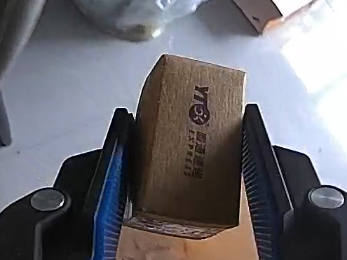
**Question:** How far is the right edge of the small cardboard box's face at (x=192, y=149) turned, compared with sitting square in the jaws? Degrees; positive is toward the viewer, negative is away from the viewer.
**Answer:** -15

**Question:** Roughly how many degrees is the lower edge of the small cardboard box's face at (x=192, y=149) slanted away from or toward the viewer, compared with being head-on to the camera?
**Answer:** toward the viewer by 10 deg

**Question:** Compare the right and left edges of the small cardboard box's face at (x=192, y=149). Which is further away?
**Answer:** the right edge

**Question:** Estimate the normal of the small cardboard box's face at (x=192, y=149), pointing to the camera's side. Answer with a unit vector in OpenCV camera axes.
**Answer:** [0.25, -0.20, -0.95]

